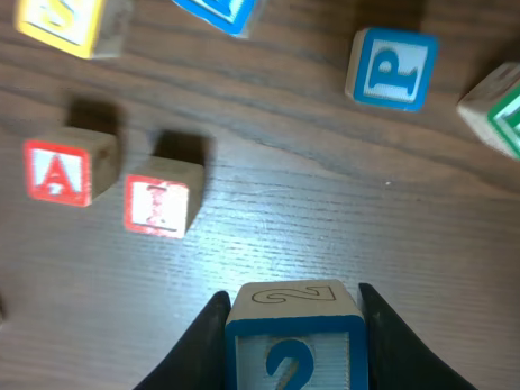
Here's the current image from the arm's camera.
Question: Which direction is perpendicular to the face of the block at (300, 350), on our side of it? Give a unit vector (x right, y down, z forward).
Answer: x=-0.06, y=0.02, z=-1.00

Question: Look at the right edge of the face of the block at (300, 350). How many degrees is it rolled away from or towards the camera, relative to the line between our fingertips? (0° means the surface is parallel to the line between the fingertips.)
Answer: 1 deg away

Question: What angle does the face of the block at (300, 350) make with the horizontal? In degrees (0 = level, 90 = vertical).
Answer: 21 deg

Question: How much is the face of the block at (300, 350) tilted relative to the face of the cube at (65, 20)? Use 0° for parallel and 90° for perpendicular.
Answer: 22 deg

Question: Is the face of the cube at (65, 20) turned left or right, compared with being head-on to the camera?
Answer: Left

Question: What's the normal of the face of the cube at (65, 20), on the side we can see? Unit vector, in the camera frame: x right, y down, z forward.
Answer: x=-0.09, y=0.39, z=-0.92

